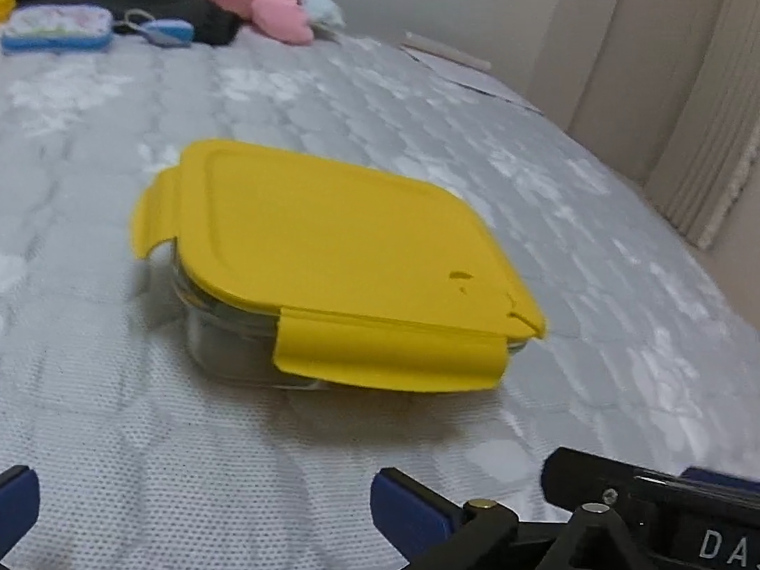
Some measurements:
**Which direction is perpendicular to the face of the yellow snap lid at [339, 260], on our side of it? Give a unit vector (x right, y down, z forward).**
x=0.39, y=-0.75, z=-0.53

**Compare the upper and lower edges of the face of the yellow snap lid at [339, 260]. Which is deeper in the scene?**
Upper

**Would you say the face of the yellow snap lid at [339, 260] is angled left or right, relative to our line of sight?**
Right

